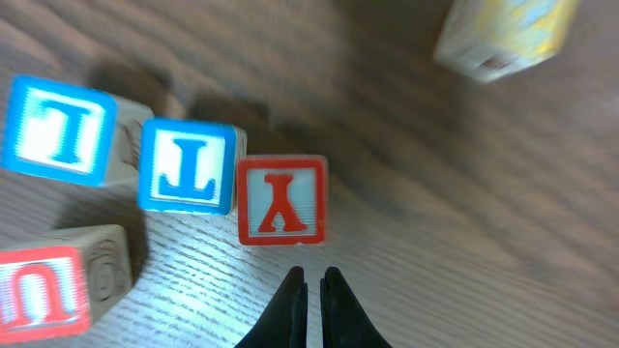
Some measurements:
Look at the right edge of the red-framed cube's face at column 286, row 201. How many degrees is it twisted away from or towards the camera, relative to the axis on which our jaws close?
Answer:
Away from the camera by 5 degrees
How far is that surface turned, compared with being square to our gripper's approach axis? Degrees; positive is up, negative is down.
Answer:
22
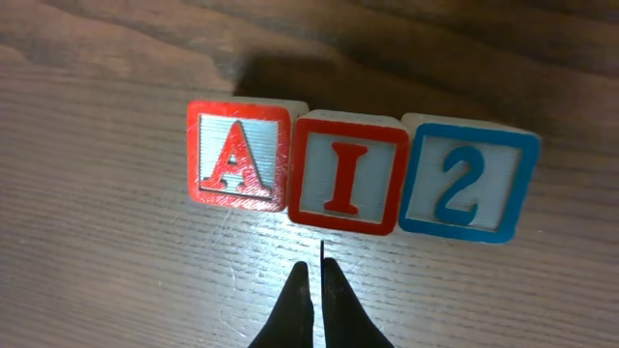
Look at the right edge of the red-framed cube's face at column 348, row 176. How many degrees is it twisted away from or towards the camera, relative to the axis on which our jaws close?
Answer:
Towards the camera by 9 degrees
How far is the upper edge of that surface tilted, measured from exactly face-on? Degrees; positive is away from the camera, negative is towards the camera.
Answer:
-15
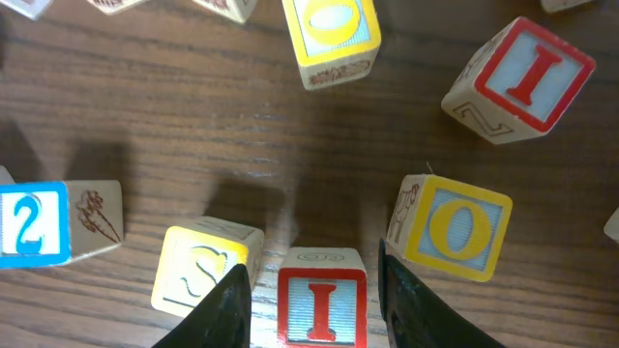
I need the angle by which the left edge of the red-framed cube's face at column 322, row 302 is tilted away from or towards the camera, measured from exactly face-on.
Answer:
0 degrees
